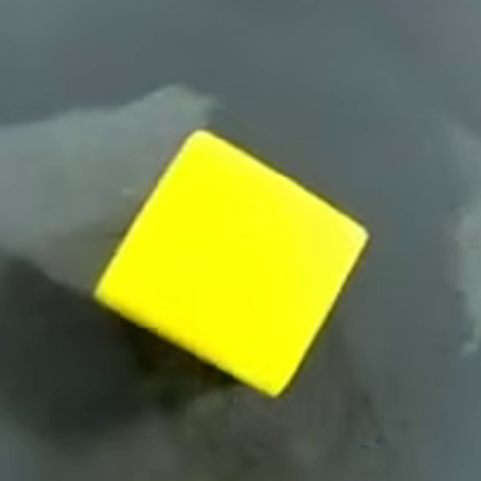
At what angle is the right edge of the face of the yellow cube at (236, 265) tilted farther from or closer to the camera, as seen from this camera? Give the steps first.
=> Normal (right, down, forward): [0.10, -0.07, -0.99]
Result: Farther from the camera by 5 deg
